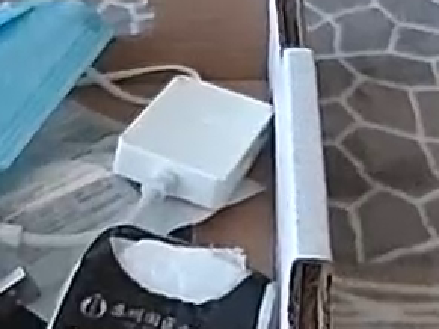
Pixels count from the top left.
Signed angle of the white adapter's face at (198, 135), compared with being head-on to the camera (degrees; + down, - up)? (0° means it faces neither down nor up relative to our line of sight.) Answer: -54
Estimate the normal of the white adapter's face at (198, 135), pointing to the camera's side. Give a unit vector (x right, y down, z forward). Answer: (0.03, -0.79, -0.62)
